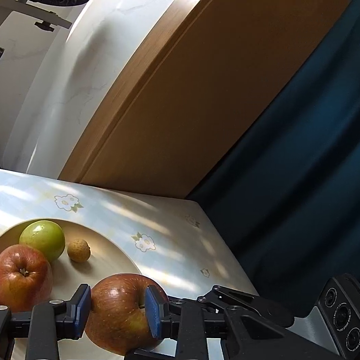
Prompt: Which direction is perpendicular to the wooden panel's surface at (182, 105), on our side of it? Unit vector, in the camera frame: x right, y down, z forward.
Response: [0.49, 0.68, -0.55]

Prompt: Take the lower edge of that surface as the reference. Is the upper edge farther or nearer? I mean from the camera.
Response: nearer

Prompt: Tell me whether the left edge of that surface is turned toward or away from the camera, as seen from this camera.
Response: toward the camera

